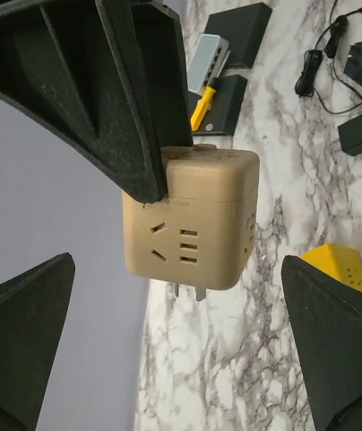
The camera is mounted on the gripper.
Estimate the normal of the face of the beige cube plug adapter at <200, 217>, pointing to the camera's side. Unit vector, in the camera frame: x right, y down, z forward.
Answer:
[-0.35, 0.27, -0.89]
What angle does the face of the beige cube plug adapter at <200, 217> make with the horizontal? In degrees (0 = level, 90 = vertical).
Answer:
43 degrees.
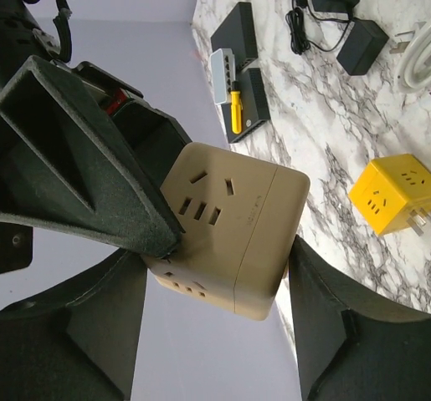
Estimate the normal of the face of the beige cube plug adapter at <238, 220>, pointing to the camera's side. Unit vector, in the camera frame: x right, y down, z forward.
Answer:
[-0.13, -0.42, -0.90]
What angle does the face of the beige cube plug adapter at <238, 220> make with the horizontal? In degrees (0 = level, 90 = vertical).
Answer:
70 degrees.
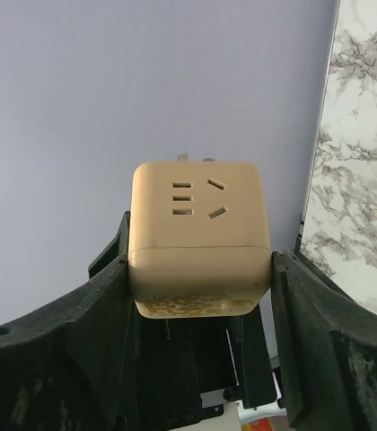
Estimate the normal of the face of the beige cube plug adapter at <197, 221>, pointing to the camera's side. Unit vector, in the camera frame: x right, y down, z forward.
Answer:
[0.02, -0.48, -0.88]
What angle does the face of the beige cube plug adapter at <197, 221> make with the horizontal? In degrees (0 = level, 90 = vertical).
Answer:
81 degrees.
